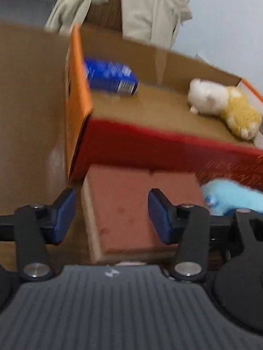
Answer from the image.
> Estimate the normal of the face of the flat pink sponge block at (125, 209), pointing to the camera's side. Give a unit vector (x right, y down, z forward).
(0.31, -0.69, -0.66)
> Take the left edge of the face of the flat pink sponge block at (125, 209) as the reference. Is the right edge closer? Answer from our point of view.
no
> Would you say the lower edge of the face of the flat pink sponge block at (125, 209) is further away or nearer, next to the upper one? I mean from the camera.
nearer
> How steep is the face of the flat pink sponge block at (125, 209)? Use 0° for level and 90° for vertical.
4°
